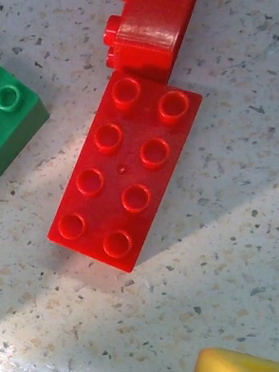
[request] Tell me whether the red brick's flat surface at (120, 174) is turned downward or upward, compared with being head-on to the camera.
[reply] Upward.
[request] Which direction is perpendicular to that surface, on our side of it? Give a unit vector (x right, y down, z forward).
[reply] [0.06, -0.16, -0.99]
